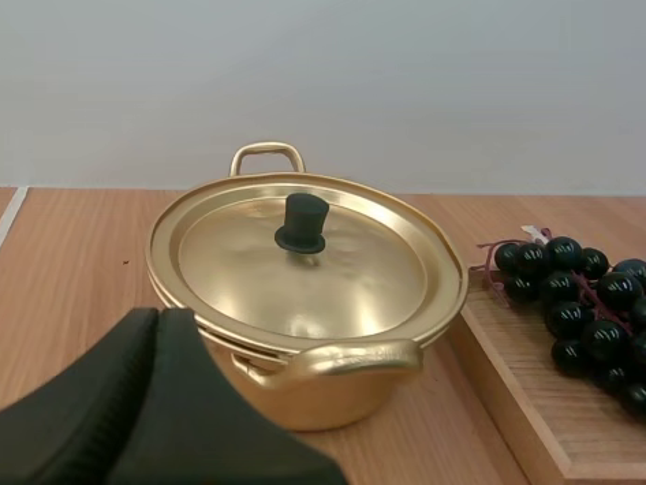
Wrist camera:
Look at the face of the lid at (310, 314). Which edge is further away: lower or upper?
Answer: upper
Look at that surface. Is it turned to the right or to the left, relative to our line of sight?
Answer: right
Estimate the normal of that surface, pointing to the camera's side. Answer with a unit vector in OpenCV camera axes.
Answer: x=0.12, y=-0.84, z=-0.53
